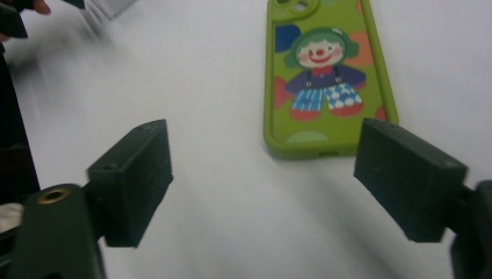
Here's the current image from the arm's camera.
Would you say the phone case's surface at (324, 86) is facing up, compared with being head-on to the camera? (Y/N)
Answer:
Y
